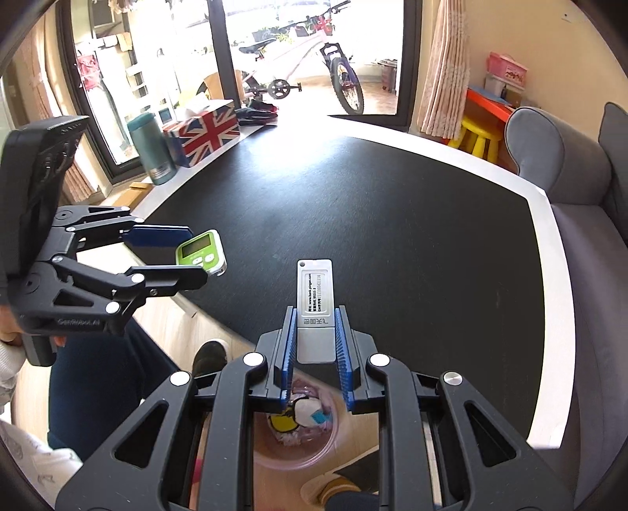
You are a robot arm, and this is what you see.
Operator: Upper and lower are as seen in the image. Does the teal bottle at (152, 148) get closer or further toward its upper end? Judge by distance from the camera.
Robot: closer
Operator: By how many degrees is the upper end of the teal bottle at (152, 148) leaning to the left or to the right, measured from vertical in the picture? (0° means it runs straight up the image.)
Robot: 21° left
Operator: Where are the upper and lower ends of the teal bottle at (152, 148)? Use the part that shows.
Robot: (140, 114) and (166, 182)
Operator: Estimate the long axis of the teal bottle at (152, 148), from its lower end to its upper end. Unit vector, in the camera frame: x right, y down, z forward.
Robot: [-0.03, -0.63, -0.78]
